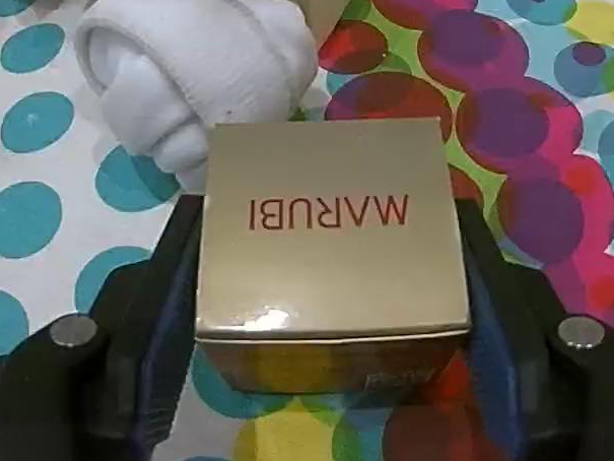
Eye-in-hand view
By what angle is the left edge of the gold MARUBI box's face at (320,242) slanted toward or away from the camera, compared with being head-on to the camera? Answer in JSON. {"direction": "away", "degrees": 1}
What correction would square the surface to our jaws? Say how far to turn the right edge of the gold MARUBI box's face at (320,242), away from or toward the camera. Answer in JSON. {"turn": "away", "degrees": 1}
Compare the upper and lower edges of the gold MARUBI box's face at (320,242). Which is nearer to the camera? The lower edge.
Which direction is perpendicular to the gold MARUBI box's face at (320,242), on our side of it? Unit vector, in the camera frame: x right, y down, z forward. (-0.04, -0.43, -0.90)
